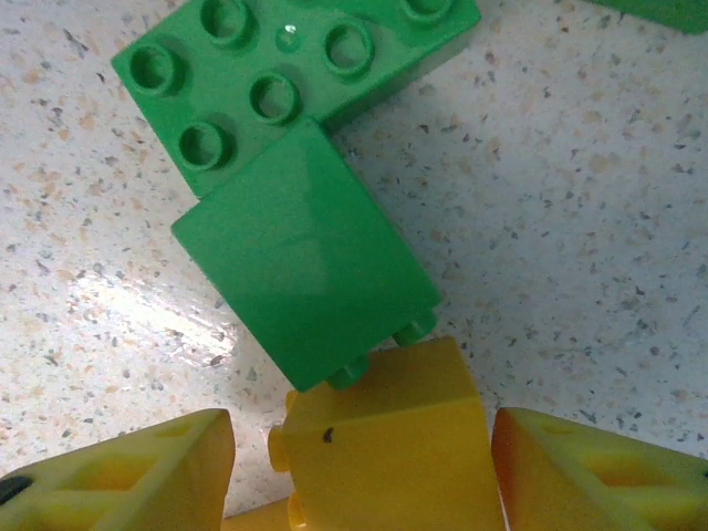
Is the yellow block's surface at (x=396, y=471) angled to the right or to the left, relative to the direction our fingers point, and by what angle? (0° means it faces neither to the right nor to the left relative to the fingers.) 4 deg to the left
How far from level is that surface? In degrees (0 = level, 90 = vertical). 2 deg
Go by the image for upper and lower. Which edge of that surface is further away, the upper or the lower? the lower edge
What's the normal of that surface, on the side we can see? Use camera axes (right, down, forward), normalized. (-0.07, 0.16, -0.98)
